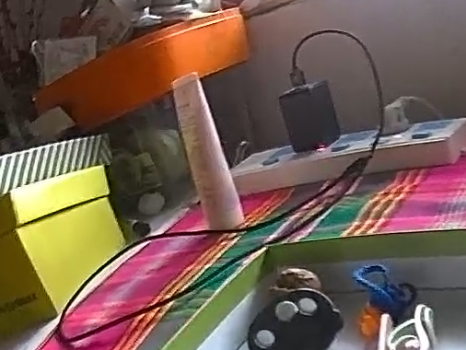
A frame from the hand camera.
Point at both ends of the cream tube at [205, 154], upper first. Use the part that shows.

[185, 76] and [228, 232]

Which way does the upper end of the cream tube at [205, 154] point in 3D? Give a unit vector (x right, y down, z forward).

x=-0.30, y=-0.94, z=-0.16

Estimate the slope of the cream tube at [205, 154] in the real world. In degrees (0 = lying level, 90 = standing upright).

86°

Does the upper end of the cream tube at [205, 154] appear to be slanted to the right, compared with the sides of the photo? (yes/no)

No

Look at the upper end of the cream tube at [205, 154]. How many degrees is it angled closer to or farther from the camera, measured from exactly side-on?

Closer by 6°

